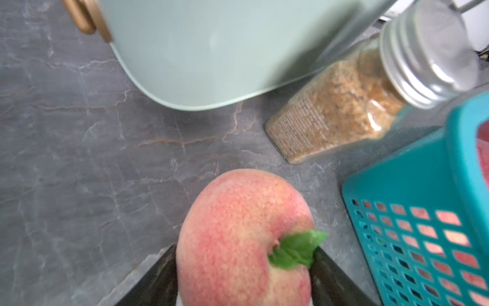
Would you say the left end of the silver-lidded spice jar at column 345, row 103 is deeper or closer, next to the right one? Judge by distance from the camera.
deeper
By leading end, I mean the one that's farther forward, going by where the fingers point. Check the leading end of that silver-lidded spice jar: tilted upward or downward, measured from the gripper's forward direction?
down
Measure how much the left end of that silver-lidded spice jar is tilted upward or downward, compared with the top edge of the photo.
down by 31 deg
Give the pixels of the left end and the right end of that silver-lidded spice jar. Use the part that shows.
column 275, row 146 and column 469, row 27
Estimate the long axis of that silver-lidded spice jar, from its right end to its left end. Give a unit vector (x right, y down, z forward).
(-0.39, 0.29, 0.87)
